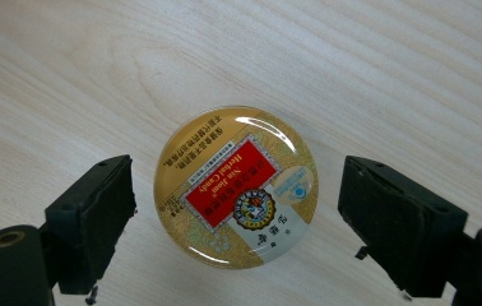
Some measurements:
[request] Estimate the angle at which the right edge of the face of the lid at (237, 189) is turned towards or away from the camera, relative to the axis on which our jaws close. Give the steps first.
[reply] Normal (right, down, forward): [0.12, 0.06, -0.99]
Line between the fingertips: [0.99, 0.01, 0.11]
Result: 0 degrees
